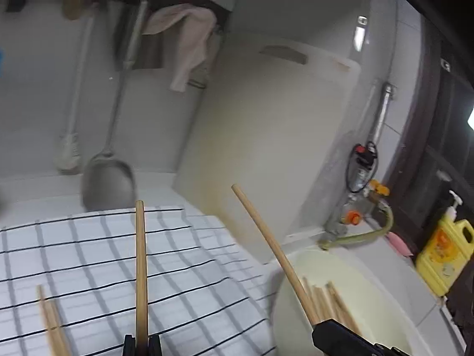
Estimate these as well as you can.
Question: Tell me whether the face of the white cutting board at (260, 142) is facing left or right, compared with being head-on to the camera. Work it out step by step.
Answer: Normal (right, down, forward): [-0.55, -0.07, -0.84]
Result: Left.

